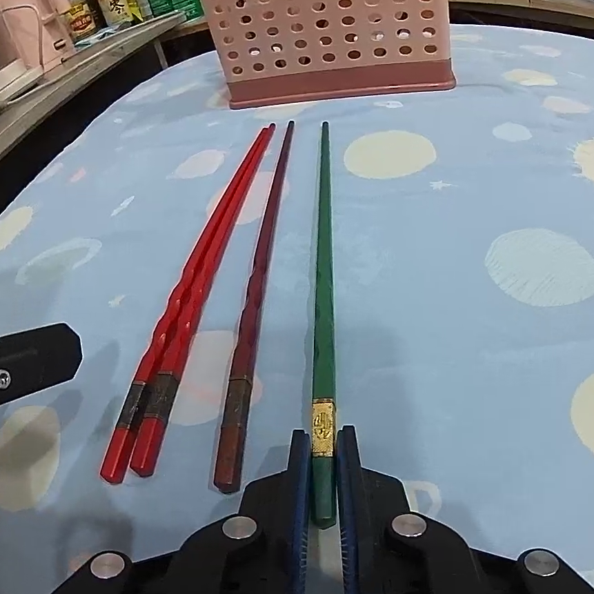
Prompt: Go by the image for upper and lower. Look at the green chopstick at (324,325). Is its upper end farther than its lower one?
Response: Yes

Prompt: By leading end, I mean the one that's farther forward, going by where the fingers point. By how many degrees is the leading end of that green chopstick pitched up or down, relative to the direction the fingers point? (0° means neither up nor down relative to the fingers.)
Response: Up by 38°

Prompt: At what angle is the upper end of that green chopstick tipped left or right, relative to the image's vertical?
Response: 0°

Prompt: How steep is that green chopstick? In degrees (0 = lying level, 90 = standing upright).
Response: 1°

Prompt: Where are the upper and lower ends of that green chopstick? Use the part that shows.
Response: (325,122) and (323,528)

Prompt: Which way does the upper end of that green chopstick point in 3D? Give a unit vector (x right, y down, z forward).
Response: x=0.05, y=-0.73, z=0.68

